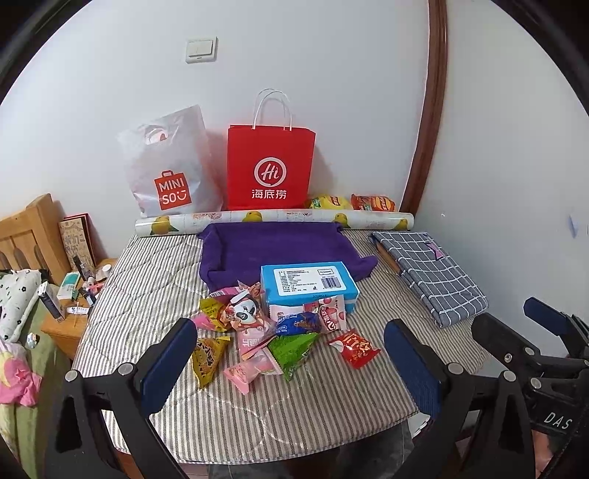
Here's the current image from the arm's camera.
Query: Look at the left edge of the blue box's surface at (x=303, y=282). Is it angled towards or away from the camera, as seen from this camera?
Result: Towards the camera
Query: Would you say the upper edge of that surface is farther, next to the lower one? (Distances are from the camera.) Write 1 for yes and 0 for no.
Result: 1
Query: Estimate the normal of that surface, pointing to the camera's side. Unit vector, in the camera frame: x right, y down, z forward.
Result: (0.10, -0.84, -0.54)
